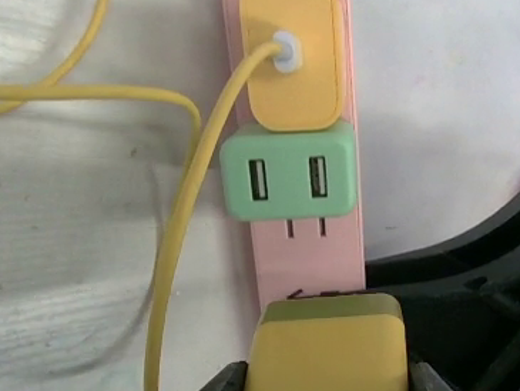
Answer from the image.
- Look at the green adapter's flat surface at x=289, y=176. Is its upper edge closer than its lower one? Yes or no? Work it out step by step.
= Normal (right, down, forward): [-0.12, 0.27, -0.96]
Result: yes
